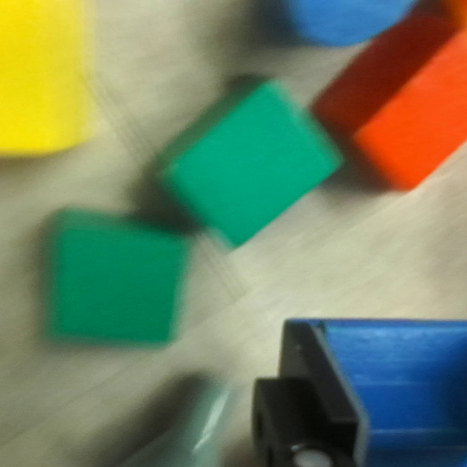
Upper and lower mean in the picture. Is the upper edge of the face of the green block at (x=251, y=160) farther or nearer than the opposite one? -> nearer
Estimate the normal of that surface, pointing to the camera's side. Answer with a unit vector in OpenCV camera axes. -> [0.16, 0.28, -0.95]
